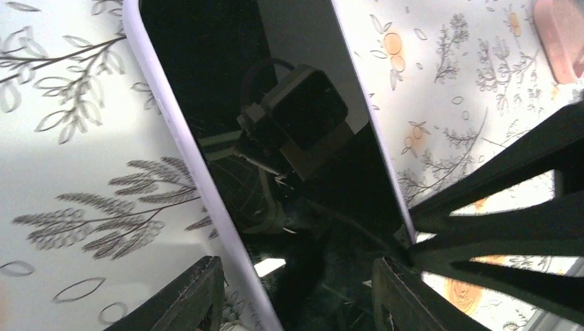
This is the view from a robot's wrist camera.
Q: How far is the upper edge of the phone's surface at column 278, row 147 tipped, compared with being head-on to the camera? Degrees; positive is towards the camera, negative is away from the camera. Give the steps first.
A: Normal (right, down, forward): x=0.48, y=-0.02, z=-0.88
Result: -5
